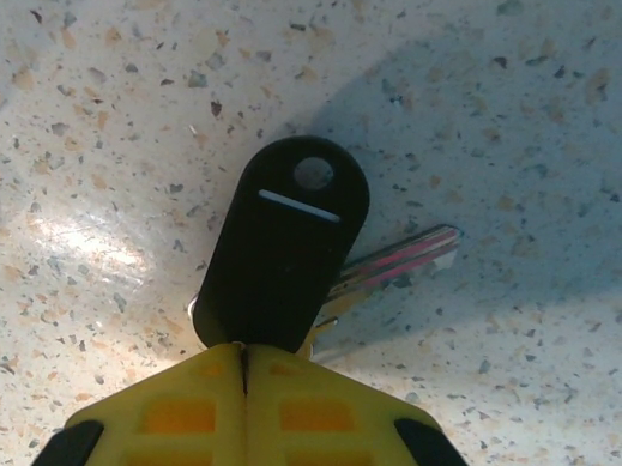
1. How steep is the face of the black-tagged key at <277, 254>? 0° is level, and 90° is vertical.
5 deg.
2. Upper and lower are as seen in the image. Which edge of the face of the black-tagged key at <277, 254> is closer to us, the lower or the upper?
Upper.
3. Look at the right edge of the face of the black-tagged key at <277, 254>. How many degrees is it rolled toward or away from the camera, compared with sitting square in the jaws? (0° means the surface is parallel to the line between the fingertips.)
8 deg toward.
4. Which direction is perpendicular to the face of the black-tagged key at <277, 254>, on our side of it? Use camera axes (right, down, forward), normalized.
(0.00, 0.35, -0.93)
